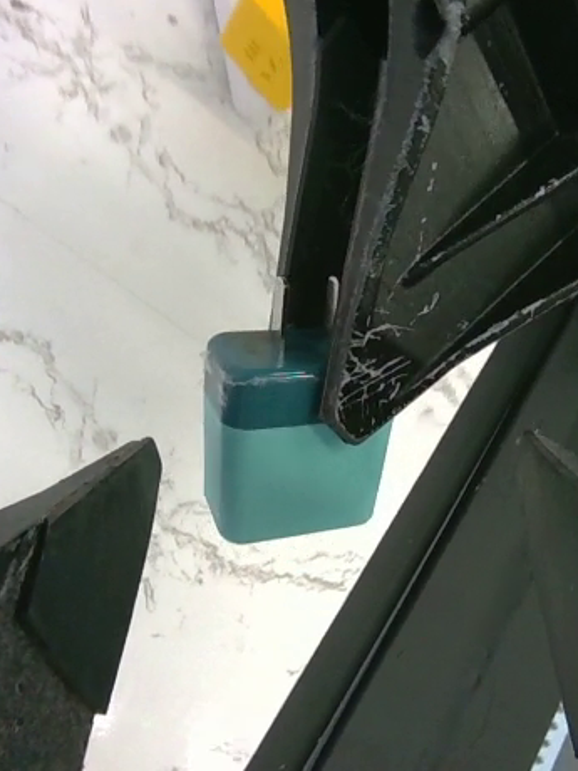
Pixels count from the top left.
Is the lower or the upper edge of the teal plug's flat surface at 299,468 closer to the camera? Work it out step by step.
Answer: Normal (right, down, forward): (0.29, 0.44, -0.85)
Result: Upper.
